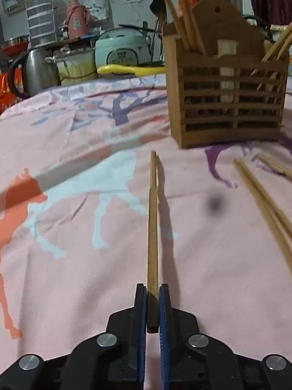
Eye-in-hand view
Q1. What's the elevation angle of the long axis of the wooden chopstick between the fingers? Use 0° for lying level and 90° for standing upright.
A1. 4°

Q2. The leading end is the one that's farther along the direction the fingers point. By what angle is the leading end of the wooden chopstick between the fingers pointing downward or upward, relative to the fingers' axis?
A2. up by 25°

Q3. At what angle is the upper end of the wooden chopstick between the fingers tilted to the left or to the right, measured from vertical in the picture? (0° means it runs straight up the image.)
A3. 0°

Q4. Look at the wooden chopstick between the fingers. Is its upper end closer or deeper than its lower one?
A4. deeper

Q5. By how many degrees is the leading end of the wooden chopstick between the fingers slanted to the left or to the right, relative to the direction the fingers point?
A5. right by 1°

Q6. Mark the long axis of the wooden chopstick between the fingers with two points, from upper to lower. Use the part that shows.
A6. (153, 151) and (153, 296)

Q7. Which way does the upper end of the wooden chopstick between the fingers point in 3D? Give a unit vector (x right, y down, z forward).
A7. (0.03, -0.54, 0.84)

